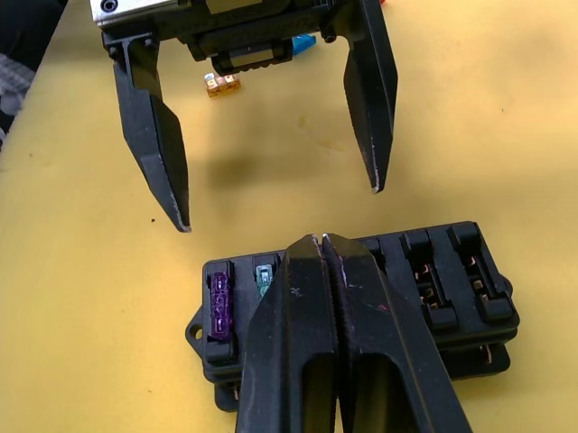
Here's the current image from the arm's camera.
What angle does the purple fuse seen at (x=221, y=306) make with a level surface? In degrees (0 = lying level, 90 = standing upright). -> 2 degrees
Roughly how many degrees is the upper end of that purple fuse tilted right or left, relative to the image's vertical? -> 3 degrees left
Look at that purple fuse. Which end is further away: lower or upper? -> Upper
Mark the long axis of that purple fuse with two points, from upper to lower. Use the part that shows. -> (x=219, y=272) and (x=222, y=341)
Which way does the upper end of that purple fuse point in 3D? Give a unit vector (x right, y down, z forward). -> [-0.15, -0.83, 0.54]
